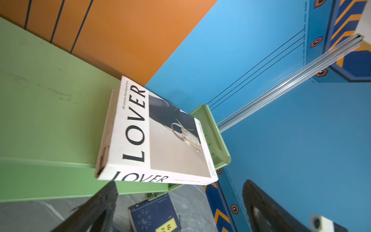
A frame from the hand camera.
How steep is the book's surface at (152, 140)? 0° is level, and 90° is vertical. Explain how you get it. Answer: Normal (right, down, forward): (0.72, -0.54, -0.43)
Up: (0.71, -0.54, -0.45)
Result: 1°.
